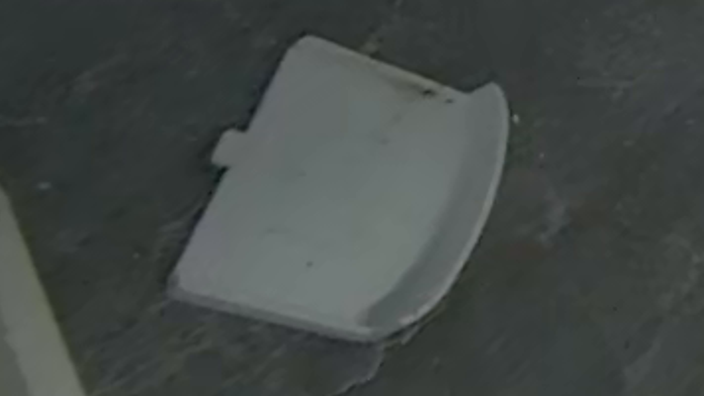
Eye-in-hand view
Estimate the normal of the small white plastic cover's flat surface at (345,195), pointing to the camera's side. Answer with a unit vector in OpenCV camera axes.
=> (0.51, -0.31, -0.80)
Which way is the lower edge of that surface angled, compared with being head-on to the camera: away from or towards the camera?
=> towards the camera
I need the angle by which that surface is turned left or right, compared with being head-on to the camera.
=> right by 32 degrees
